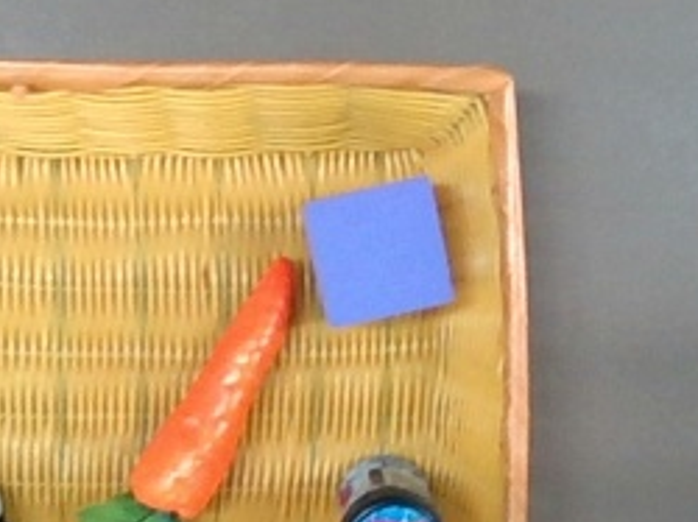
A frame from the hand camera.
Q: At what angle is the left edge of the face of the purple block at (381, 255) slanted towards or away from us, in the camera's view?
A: towards by 4°
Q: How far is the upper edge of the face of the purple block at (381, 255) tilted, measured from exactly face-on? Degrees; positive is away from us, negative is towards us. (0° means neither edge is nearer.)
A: 2
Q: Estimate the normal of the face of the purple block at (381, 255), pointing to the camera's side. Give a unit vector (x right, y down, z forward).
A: (0.03, -0.02, -1.00)
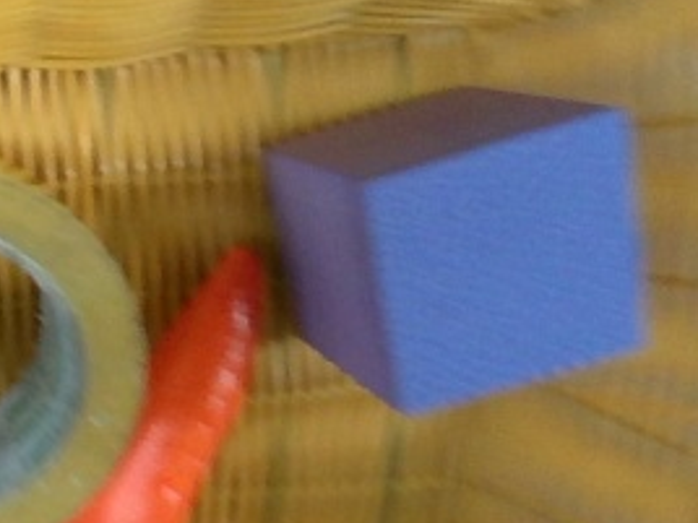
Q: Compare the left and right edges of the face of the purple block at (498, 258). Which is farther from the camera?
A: right
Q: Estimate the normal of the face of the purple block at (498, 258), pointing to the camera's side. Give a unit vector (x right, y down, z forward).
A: (0.40, 0.20, -0.89)
